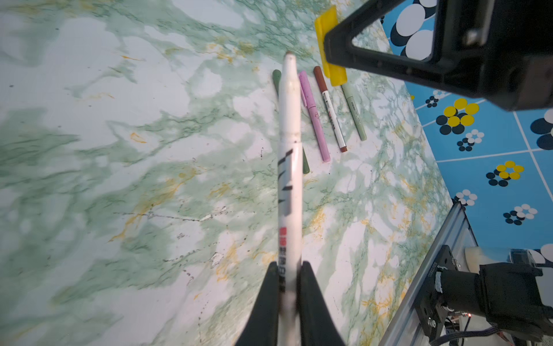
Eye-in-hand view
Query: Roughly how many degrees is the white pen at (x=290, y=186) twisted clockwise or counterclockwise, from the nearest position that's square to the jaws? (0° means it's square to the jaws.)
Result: 0 deg.
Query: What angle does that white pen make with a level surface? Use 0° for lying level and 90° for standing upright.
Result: 21 deg.
